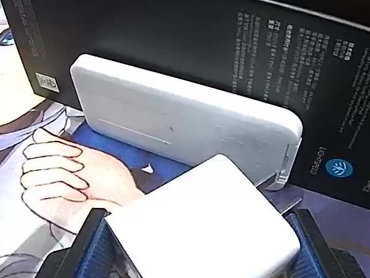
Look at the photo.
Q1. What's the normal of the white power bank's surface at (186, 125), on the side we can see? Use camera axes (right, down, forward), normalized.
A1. (-0.41, 0.69, -0.59)

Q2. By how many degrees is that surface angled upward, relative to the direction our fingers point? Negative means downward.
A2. -32

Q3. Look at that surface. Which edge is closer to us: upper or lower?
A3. the upper edge

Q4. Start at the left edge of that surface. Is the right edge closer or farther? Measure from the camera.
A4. closer

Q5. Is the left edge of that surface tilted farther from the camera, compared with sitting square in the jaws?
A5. yes

